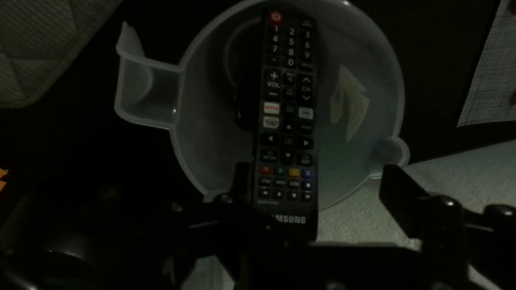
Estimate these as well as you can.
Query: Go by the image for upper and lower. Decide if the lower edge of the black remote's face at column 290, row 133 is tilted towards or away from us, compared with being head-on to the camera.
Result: Towards
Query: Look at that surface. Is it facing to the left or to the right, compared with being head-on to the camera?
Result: Right
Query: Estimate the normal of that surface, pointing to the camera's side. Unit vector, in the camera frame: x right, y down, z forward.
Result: (0.21, -0.27, -0.94)
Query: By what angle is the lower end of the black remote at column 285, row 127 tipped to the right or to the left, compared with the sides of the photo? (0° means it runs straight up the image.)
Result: 1° left
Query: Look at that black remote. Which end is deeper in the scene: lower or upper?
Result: Upper
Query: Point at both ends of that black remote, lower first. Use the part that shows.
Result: column 284, row 240 and column 287, row 10
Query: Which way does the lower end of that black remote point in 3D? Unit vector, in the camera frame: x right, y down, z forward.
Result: (-0.04, 0.96, -0.29)
